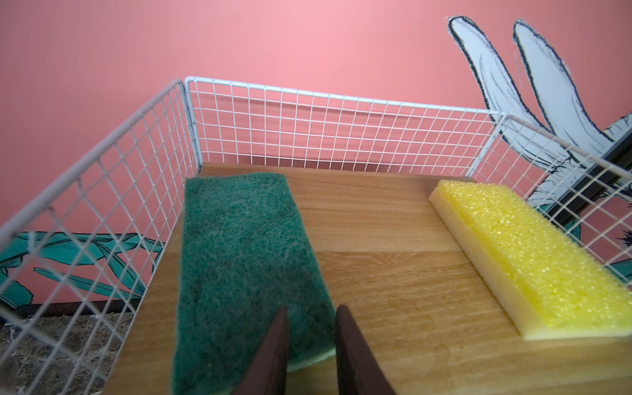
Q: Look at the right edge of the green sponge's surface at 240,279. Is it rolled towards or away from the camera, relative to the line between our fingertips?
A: Away
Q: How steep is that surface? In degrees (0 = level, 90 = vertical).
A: 4 degrees
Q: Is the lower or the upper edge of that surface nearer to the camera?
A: Lower
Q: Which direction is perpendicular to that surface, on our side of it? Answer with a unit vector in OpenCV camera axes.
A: (0.21, -0.71, -0.67)
